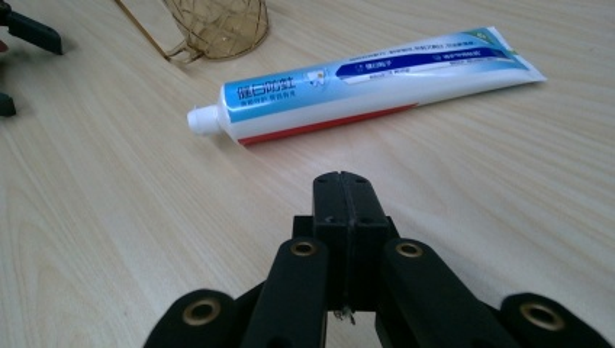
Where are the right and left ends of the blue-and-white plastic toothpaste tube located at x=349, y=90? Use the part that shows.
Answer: x=543, y=45 and x=190, y=127
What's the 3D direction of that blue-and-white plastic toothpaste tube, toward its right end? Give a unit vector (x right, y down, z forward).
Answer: [0.97, -0.24, 0.04]
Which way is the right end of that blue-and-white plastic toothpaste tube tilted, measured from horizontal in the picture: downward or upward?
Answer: Up.
